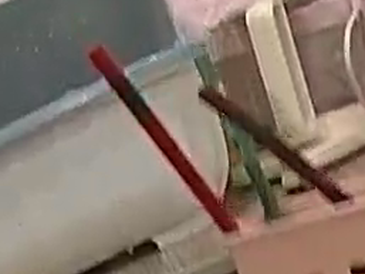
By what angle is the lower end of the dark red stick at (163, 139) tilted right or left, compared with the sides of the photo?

Right by 38 degrees.

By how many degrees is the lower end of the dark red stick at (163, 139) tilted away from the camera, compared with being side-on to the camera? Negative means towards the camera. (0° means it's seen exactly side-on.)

4

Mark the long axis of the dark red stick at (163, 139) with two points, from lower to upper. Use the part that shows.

(235, 233) and (91, 47)

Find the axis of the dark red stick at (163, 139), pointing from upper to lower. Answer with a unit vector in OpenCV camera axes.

[0.60, 0.80, 0.07]

